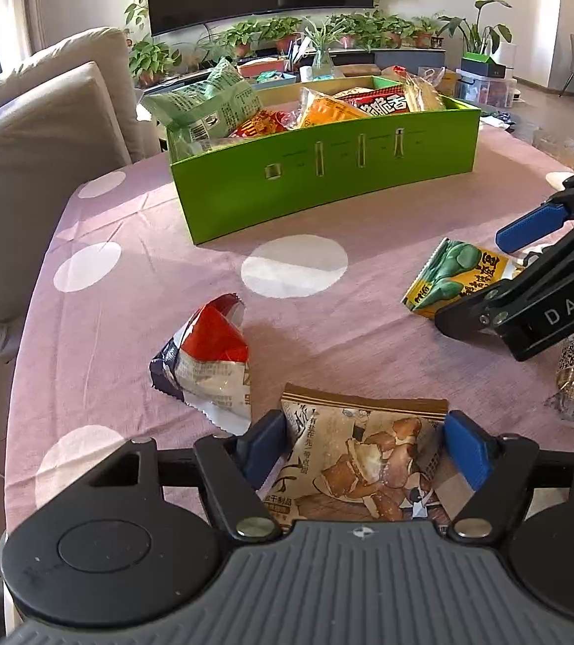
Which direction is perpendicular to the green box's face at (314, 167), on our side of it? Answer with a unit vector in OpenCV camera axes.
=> [0.35, 0.63, -0.69]
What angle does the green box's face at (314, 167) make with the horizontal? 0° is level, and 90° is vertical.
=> 89°.
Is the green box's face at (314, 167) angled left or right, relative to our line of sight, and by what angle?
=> 24° right.
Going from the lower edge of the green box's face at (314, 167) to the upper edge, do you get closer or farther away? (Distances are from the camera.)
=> Closer.
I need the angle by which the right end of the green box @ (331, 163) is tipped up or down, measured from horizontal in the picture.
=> 14° up.
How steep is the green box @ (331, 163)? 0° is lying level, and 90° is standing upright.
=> 2°.
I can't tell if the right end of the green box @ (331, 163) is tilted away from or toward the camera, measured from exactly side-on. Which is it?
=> Away.
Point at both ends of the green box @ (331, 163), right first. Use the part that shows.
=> (484, 137) and (182, 210)
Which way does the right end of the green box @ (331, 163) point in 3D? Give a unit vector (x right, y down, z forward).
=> [0.92, -0.37, 0.13]
